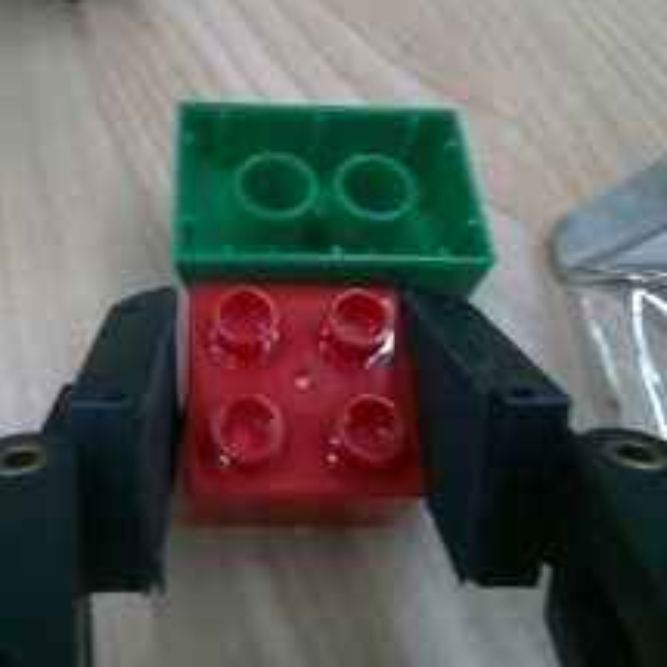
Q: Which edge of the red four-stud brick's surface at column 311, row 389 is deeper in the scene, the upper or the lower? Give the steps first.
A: Normal (right, down, forward): x=0.17, y=-0.41, z=-0.90
Result: Upper.
